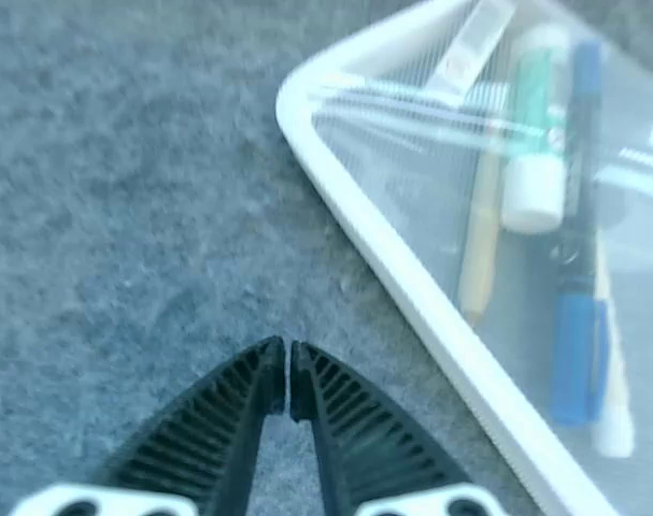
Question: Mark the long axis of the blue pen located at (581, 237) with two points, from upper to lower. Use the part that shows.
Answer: (584, 44) and (577, 425)

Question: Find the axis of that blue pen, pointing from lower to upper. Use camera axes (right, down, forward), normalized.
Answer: x=0.21, y=-0.91, z=0.37

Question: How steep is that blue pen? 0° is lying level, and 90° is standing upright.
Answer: 0°

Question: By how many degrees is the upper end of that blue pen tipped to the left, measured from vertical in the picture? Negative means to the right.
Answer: -1

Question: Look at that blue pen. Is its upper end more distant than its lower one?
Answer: yes

